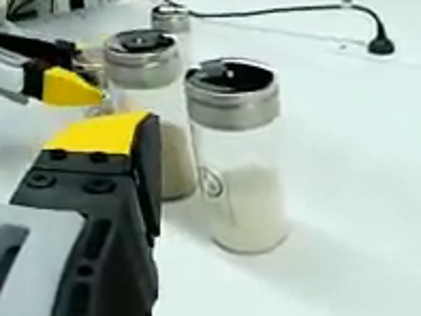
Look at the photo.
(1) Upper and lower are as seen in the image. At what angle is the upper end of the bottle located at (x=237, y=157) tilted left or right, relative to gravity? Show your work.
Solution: Ends: upper (x=227, y=60); lower (x=251, y=252)
Axis, lower to upper (right, down, forward): x=-0.09, y=-0.84, z=-0.54
Up: x=-0.10, y=-0.83, z=-0.55
Result: 0 deg.
